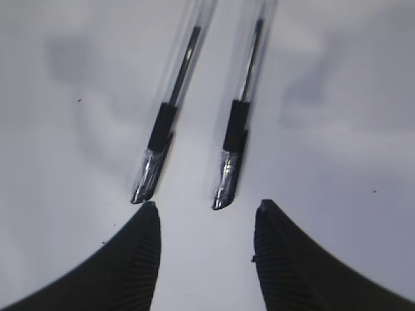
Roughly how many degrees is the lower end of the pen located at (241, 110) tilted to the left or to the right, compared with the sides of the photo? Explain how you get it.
Ends: lower (220, 211); upper (264, 0)
Result: 12° left
